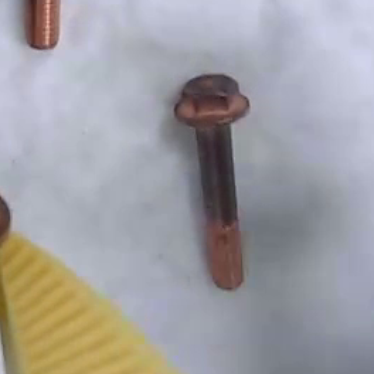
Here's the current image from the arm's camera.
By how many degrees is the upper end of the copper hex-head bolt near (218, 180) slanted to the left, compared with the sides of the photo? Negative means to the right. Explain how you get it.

Ends: upper (206, 74); lower (230, 289)
Result: 6

